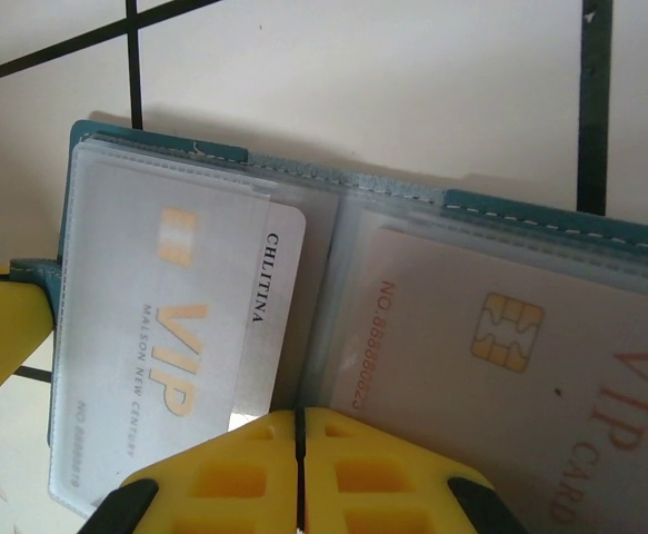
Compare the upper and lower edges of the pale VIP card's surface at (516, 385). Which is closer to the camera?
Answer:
The upper edge.
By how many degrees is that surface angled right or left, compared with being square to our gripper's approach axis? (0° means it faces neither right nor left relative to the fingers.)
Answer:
28° left.
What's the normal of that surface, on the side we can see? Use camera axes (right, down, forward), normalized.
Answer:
[-0.39, 0.11, -0.92]
